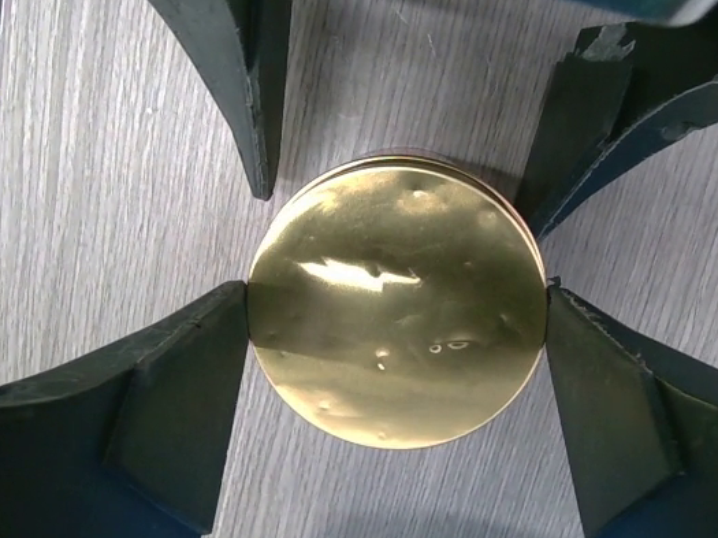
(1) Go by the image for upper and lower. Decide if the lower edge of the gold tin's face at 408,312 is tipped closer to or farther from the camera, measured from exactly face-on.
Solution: Farther
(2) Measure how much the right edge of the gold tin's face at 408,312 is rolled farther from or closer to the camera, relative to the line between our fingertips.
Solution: 0°
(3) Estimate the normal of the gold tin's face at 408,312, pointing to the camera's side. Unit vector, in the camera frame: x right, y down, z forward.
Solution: (-0.09, 0.26, -0.96)
